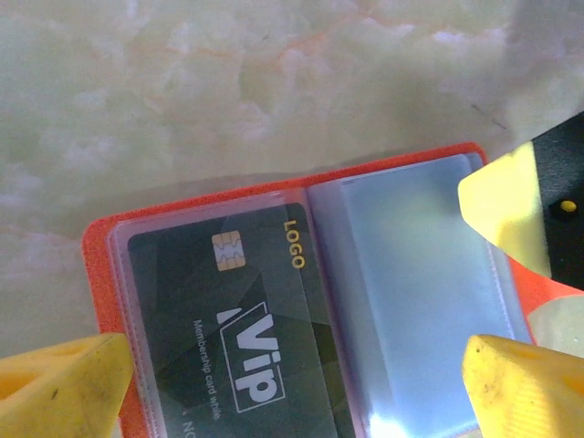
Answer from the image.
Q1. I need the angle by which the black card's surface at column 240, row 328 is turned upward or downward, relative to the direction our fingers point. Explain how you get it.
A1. Normal (right, down, forward): x=0.24, y=-0.10, z=-0.97
Fingers: x=0.02, y=-0.49, z=0.87
Result: 35 degrees up

